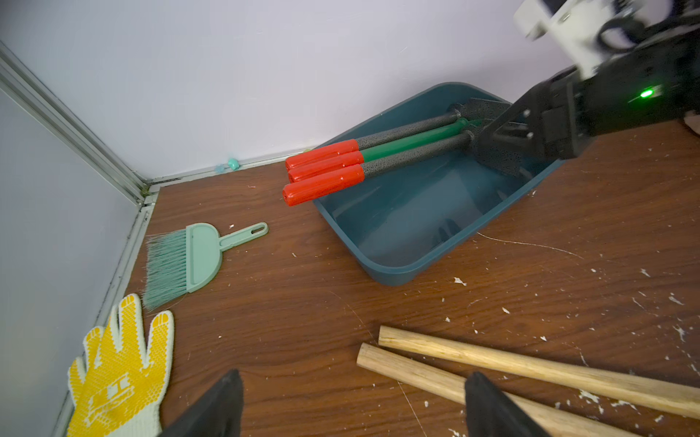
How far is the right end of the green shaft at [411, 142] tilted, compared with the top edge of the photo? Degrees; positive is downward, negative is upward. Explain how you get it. Ends: right [468, 125]; left [361, 157]
Result: -17
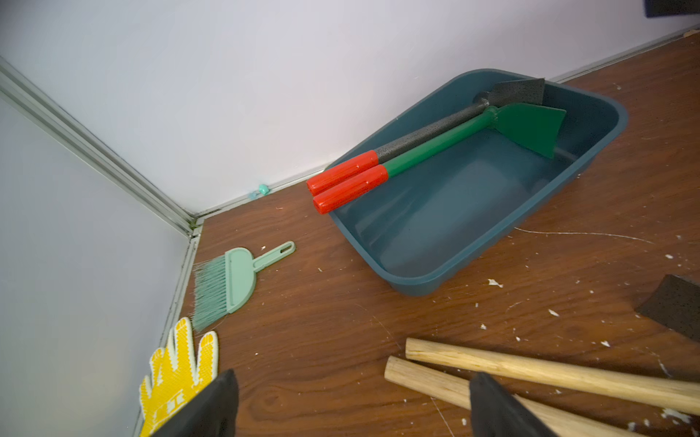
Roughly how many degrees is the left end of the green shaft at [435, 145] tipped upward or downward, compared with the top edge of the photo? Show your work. Ends: left [385, 171]; right [496, 114]
Result: downward by 27°
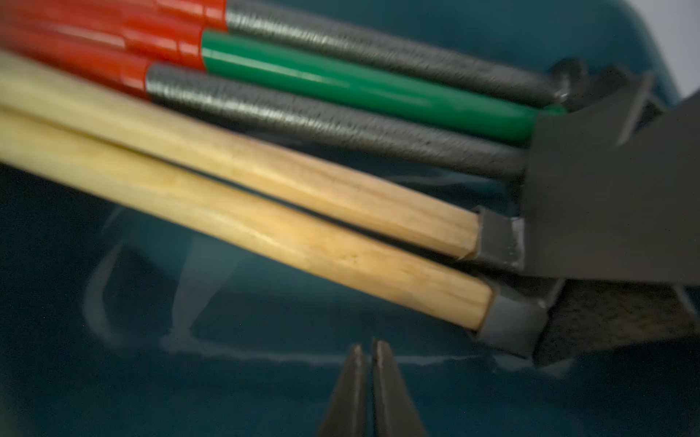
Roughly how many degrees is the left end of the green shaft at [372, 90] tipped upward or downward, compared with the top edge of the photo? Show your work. Ends: left [201, 48]; right [532, 129]
Result: upward by 14°
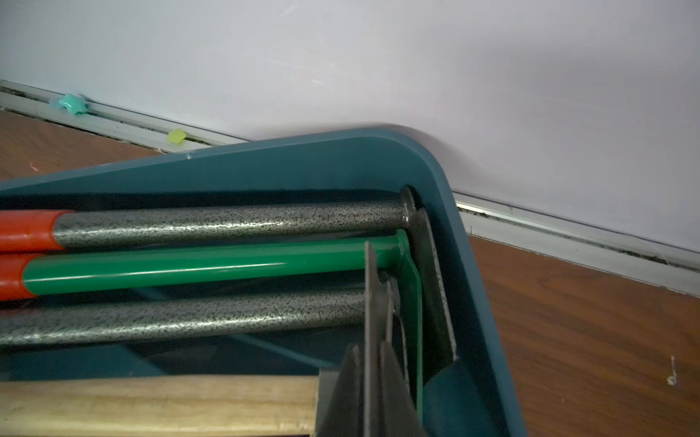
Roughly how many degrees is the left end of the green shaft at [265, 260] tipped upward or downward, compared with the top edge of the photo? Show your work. Ends: left [21, 281]; right [409, 248]
Result: downward by 5°
